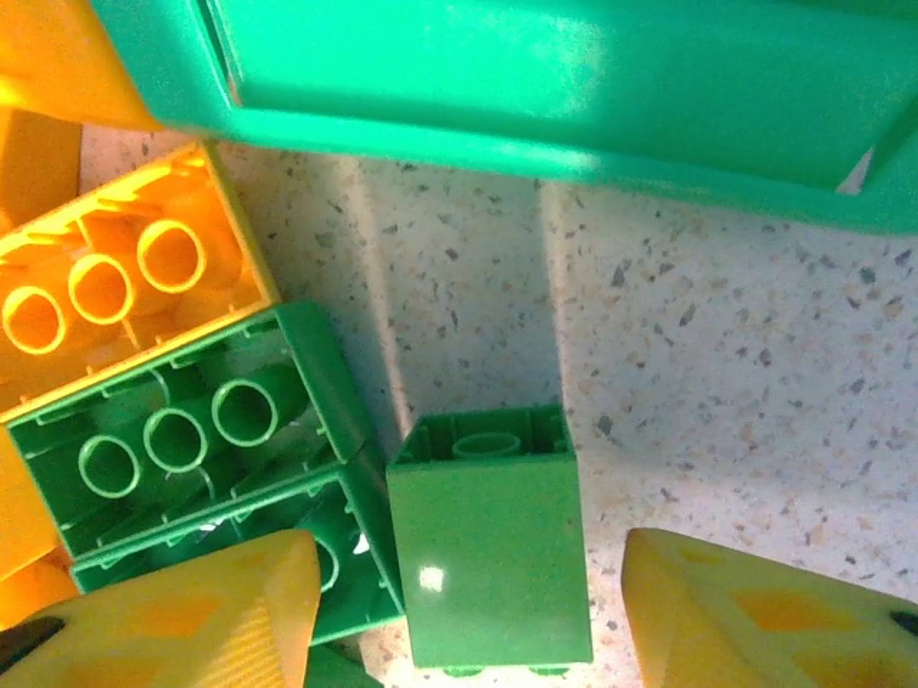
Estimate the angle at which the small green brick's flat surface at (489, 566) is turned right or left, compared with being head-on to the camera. Left by 4 degrees.
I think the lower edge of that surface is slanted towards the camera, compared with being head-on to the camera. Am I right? No.
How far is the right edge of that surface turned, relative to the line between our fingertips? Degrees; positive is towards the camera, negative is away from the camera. 5
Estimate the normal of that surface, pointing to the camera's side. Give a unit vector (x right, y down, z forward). x=-0.10, y=0.14, z=-0.98
